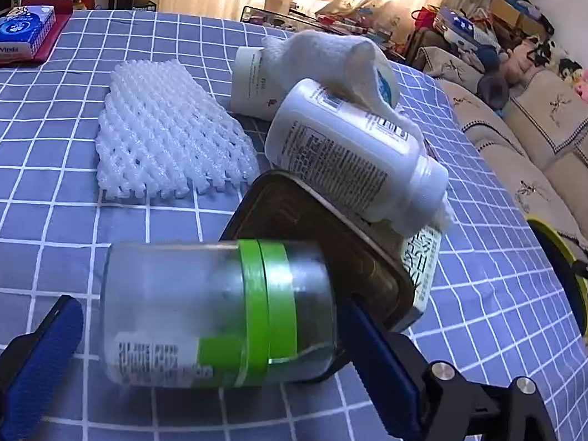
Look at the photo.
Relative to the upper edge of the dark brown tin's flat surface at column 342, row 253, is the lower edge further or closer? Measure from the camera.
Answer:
Further.
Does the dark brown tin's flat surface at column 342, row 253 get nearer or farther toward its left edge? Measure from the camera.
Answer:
Farther.
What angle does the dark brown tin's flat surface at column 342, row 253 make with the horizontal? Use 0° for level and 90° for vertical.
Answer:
72 deg.
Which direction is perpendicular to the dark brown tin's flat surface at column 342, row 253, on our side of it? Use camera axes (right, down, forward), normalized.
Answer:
[-0.43, 0.20, -0.88]
